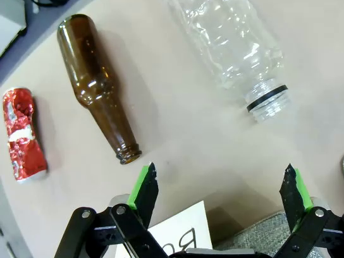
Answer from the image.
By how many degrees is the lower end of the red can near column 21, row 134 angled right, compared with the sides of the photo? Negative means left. 11
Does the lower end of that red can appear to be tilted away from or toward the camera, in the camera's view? Toward.
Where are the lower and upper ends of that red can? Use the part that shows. column 32, row 179 and column 14, row 88
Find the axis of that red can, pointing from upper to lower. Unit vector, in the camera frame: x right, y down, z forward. [0.33, 0.94, -0.08]
